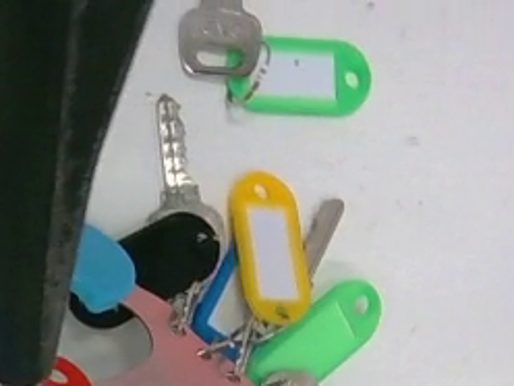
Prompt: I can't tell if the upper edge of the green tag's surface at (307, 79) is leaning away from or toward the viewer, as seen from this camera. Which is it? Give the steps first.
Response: Normal (right, down, forward): (0.52, -0.26, -0.81)
Result: Away from the viewer.

